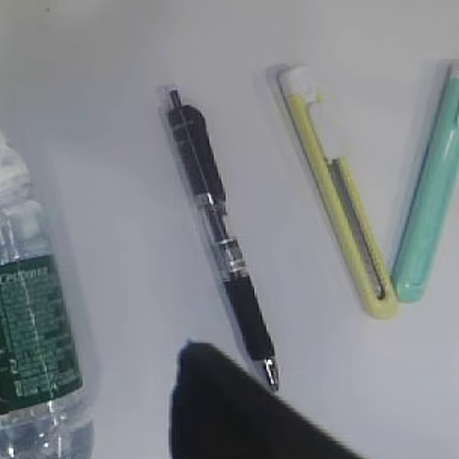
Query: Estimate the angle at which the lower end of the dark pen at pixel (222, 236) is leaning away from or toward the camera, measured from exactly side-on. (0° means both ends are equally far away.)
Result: 2° away from the camera
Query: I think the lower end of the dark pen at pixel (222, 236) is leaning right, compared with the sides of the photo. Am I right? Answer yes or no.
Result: yes
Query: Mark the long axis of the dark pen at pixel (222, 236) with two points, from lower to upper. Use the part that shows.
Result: (272, 391) and (175, 89)
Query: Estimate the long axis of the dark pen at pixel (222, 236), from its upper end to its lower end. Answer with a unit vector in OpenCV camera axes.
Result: (0.29, 0.96, 0.03)
